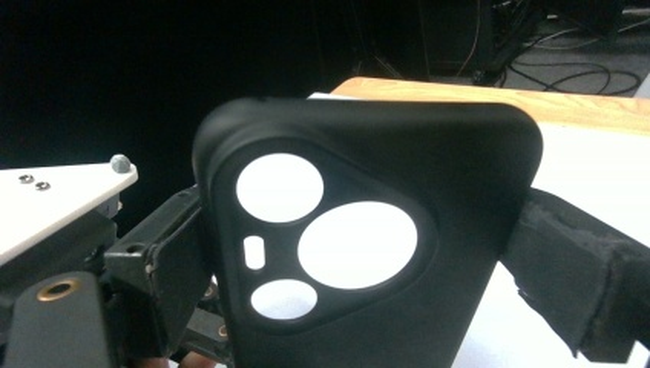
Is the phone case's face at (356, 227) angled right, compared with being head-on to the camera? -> yes
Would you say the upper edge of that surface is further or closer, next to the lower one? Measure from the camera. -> closer
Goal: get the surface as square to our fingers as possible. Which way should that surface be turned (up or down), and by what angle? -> turn it 7° up
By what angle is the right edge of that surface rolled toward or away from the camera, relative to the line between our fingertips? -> 7° away
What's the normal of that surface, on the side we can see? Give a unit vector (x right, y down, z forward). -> x=0.13, y=0.42, z=-0.90
